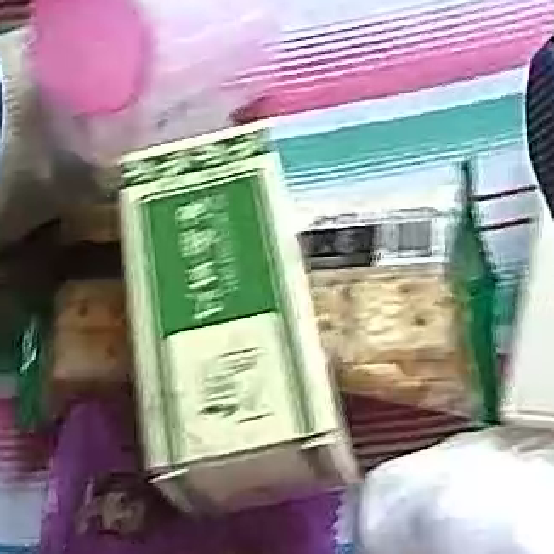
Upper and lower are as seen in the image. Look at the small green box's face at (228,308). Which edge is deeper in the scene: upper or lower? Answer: Upper
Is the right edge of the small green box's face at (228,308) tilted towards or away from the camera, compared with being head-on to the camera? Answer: Towards
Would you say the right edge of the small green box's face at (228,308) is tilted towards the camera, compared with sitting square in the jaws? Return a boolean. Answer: True
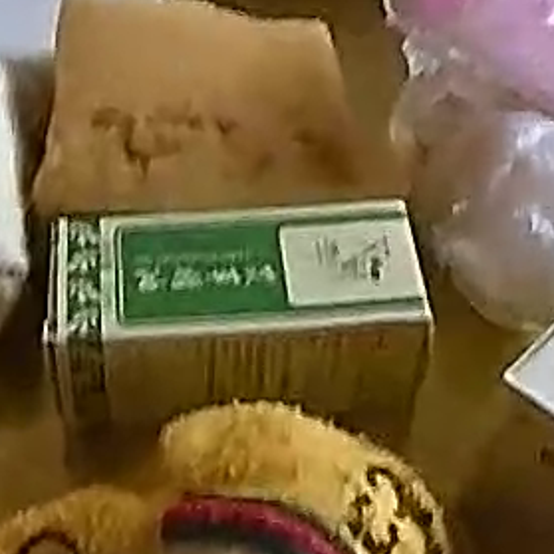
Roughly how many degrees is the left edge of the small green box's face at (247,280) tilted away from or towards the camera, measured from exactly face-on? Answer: 3 degrees towards
